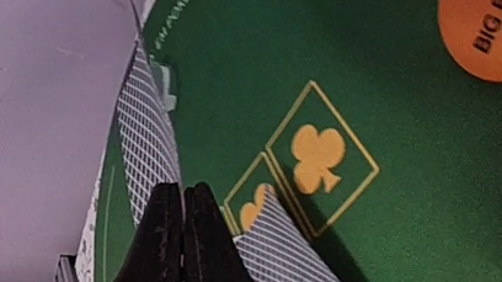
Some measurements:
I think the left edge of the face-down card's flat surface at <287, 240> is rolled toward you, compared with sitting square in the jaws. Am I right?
nope
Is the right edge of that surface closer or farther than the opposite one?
closer
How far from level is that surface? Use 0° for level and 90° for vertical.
10°
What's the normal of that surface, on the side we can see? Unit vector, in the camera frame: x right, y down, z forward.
x=-0.86, y=-0.20, z=-0.47
